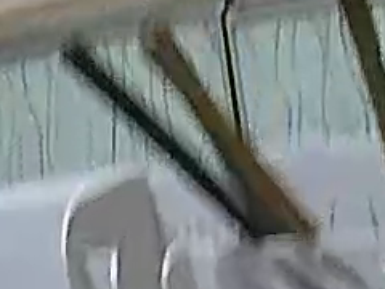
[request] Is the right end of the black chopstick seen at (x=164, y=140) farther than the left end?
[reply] yes
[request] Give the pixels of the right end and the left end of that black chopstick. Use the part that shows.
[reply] (x=264, y=238) and (x=62, y=46)
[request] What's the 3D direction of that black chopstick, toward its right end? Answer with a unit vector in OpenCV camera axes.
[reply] (0.67, 0.68, 0.29)
